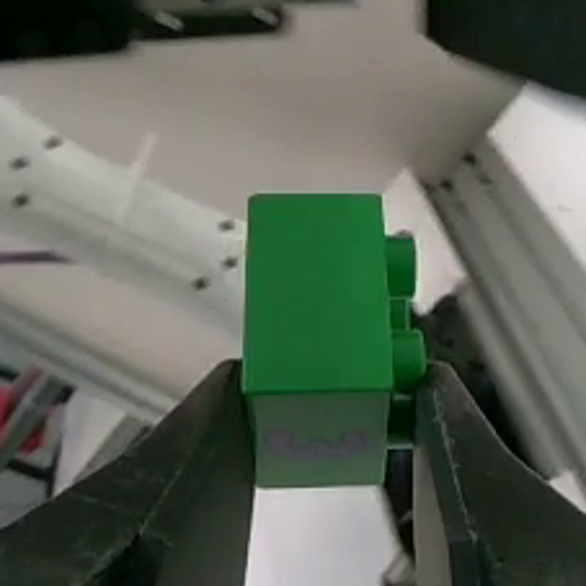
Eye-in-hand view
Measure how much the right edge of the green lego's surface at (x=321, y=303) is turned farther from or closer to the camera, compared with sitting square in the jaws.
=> 1 degree farther.
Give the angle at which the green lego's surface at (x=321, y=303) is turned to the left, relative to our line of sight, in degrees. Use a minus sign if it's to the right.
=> 2
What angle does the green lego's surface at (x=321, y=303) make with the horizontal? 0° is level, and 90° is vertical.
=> 53 degrees.
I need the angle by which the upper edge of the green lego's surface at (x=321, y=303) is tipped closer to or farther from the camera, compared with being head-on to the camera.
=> 31 degrees farther.
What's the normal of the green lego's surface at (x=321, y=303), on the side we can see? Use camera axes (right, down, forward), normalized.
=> (-0.05, -0.52, -0.85)
